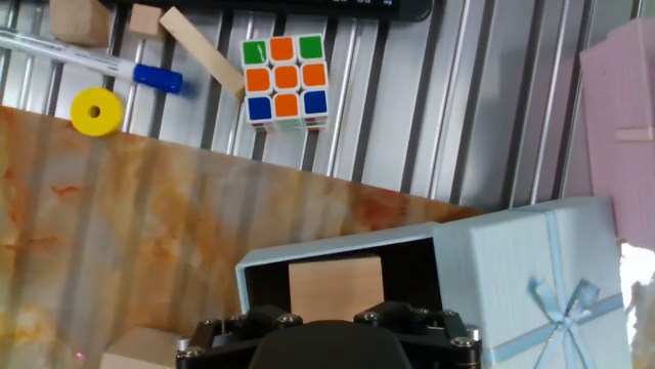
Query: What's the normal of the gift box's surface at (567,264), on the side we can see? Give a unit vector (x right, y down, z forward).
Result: x=0.48, y=-0.08, z=-0.87
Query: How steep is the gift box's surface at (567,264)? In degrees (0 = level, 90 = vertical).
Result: 26°
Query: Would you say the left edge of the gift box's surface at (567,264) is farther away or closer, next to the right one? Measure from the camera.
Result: Closer
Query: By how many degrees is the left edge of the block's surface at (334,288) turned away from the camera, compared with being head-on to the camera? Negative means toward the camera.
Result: -3
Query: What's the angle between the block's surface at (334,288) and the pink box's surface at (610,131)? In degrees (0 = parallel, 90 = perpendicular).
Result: 87°
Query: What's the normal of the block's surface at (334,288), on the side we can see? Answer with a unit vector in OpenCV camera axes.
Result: x=0.03, y=0.01, z=-1.00
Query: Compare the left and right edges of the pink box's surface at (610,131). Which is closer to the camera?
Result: The right edge
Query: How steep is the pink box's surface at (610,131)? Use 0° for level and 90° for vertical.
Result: 86°
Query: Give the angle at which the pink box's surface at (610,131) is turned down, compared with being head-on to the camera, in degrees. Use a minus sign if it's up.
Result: 7
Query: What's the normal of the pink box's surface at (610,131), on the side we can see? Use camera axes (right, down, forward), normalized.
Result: x=-1.00, y=0.09, z=0.02
